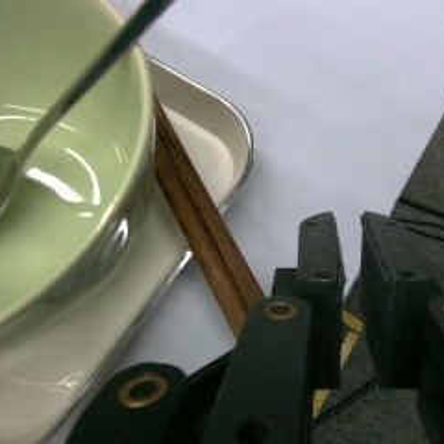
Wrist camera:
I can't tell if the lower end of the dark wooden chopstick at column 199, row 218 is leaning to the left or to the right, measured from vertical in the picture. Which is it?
To the right
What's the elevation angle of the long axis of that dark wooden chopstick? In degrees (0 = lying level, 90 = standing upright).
2°
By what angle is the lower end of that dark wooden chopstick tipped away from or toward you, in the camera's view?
23° toward me
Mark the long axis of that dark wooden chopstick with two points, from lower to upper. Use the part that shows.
column 252, row 326 and column 143, row 103
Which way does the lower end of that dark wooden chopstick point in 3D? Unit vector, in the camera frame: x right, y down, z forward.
(0.42, 0.84, -0.34)
